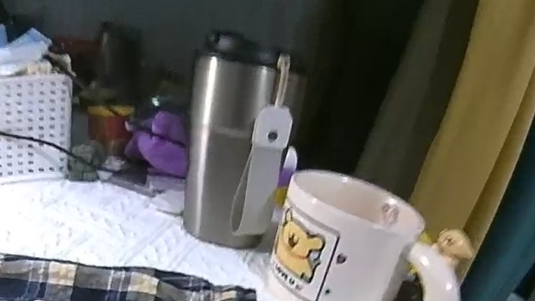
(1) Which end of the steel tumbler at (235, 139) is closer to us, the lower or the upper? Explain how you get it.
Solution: Ends: upper (243, 32); lower (224, 247)
Axis, lower to upper (right, down, forward): (0.13, -0.97, -0.19)
Result: Upper
